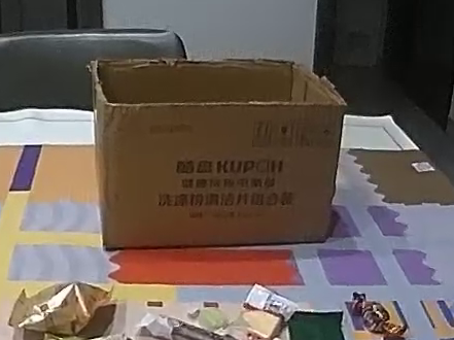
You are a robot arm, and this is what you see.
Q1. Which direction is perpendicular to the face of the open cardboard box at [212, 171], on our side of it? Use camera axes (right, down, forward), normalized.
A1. [0.21, 0.44, -0.87]

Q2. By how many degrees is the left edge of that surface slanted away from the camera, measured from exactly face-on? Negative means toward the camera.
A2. -12

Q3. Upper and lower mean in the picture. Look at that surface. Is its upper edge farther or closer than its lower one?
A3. Closer.

